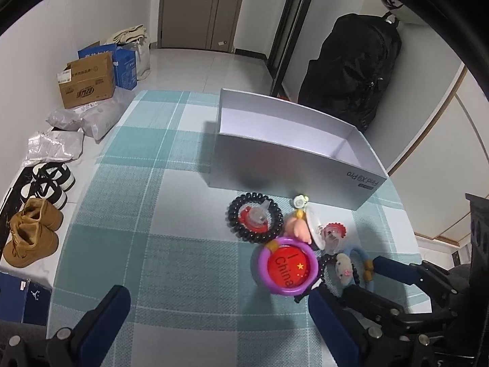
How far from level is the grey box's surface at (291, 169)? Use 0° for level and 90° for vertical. 89°
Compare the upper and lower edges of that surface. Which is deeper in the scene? Lower
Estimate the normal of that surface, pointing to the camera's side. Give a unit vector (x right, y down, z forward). [0.03, 0.73, -0.68]
